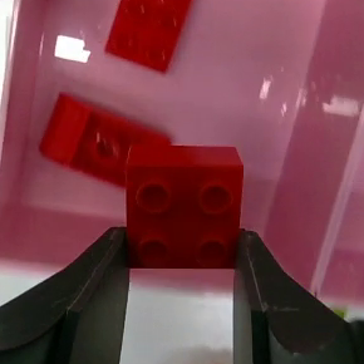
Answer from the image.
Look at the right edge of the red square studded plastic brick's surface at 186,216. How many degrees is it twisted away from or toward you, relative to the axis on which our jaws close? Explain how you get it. Normal (right, down, forward): (0.00, 0.32, -0.95)
Line between the fingertips: (1.00, 0.01, -0.03)
Result: 2 degrees away
